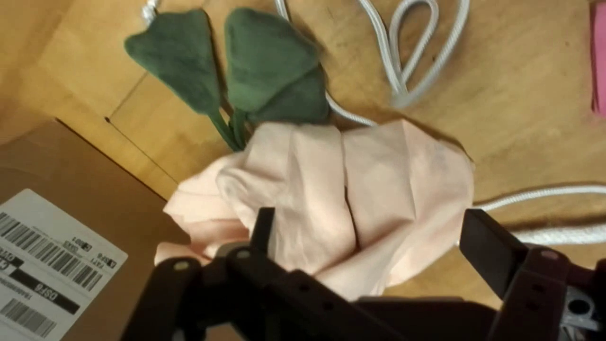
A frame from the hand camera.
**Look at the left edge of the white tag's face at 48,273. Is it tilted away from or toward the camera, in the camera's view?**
Toward.

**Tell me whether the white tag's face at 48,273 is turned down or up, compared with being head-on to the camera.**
Up.

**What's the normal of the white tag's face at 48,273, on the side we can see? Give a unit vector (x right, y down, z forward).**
x=0.62, y=-0.58, z=-0.53

